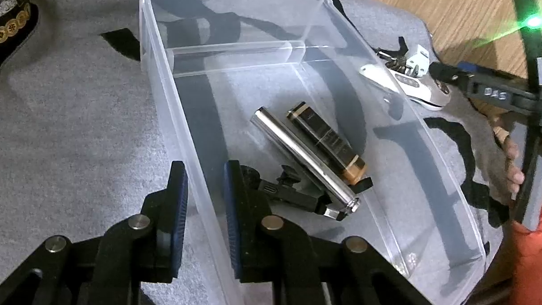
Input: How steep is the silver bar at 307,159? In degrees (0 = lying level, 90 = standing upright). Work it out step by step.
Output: Ends: right 358,207; left 255,112
Axis, left to right (right, down, forward): x=0.73, y=0.68, z=-0.09
Up: x=0.34, y=-0.46, z=-0.82
Result: 1°
